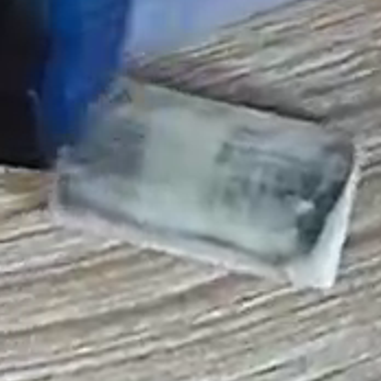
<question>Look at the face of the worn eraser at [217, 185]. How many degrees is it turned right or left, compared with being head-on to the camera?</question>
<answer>3° left.</answer>
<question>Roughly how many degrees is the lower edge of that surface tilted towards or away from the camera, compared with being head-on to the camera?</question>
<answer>7° towards.</answer>
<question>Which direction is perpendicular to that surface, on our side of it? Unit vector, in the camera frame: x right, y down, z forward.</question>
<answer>x=-0.08, y=-0.11, z=-0.99</answer>
